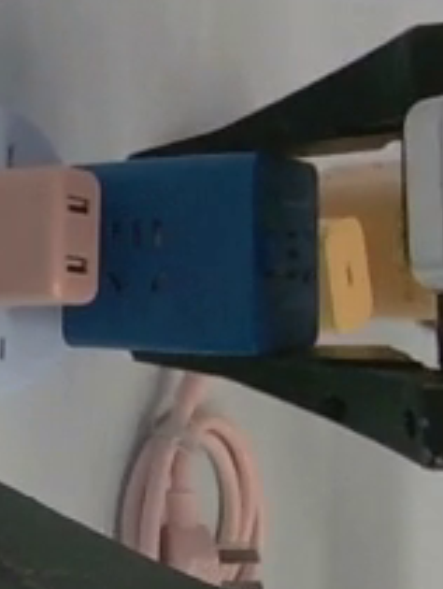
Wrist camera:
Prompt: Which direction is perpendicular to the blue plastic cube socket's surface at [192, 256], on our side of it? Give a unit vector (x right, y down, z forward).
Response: (-0.34, 0.05, -0.94)

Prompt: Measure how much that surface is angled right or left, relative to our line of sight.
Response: left by 21°

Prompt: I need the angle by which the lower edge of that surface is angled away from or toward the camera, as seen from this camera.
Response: away from the camera by 1°

